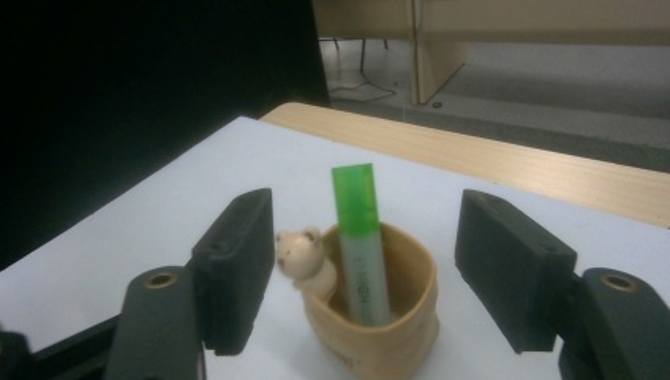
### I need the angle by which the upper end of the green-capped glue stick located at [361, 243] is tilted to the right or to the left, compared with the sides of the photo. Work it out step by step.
Ends: upper [351, 165]; lower [372, 326]
Result: 7° left

